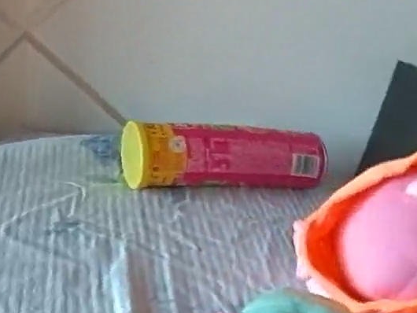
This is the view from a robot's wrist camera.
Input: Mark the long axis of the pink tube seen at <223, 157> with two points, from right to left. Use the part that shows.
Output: <326, 166> and <120, 155>
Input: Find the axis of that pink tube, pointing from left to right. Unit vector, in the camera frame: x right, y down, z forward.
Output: x=0.91, y=0.02, z=0.40
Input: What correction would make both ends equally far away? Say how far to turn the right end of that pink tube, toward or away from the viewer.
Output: Turn it toward the viewer by 27°
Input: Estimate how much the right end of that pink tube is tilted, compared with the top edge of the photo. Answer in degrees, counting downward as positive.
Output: 3
